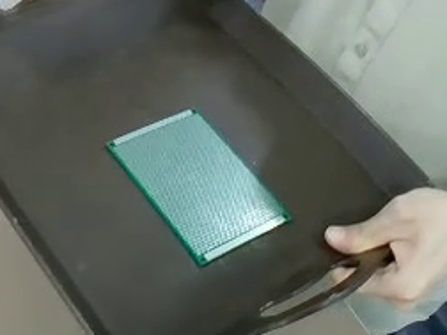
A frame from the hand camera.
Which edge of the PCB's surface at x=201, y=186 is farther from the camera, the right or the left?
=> the right edge
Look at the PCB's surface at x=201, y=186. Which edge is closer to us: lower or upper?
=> the lower edge
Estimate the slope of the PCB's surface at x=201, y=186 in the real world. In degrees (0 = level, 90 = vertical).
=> 3°
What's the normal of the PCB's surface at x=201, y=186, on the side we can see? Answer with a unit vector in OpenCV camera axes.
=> (0.22, -0.64, -0.74)
